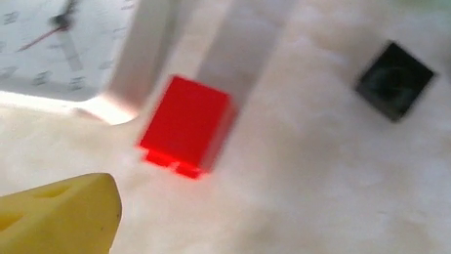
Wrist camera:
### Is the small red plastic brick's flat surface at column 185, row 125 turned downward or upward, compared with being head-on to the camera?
up

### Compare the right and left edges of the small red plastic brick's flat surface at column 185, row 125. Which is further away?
left

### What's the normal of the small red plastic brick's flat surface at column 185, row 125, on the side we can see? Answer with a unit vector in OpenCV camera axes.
[-0.12, -0.17, -0.98]

